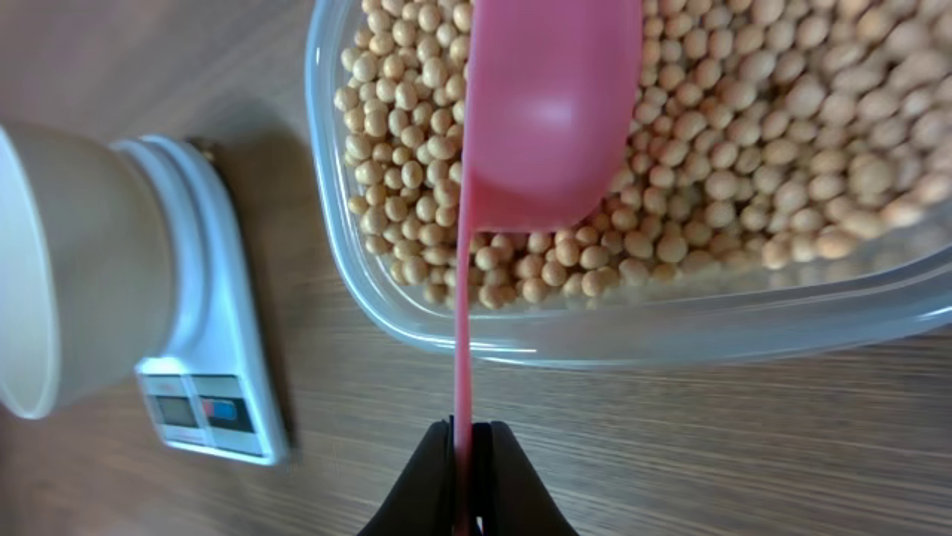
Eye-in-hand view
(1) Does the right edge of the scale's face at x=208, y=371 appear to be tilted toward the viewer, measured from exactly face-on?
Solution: yes
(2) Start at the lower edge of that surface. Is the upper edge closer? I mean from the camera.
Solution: yes
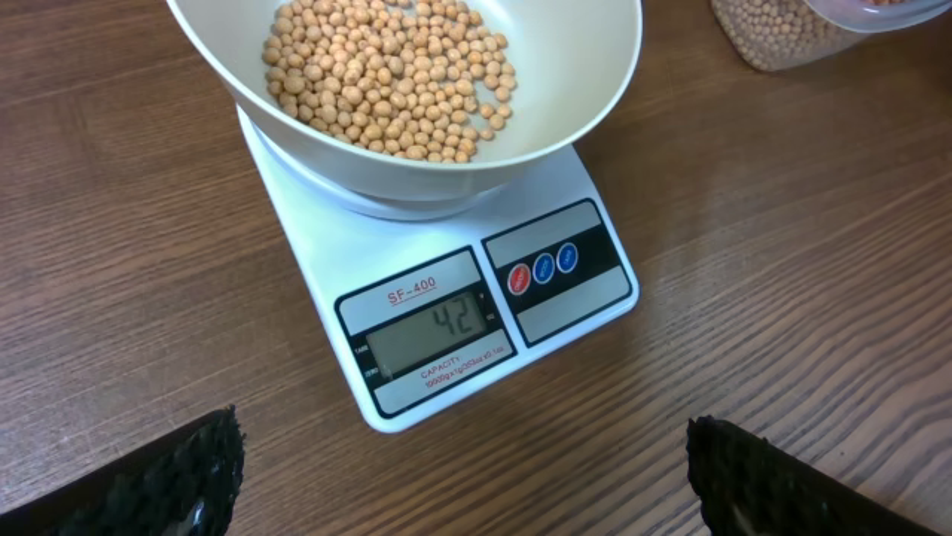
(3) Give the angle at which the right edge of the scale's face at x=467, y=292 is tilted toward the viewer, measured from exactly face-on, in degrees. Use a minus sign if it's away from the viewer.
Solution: -16
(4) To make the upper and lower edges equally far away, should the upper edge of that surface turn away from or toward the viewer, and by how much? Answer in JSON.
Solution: {"turn": "toward", "degrees": 8}
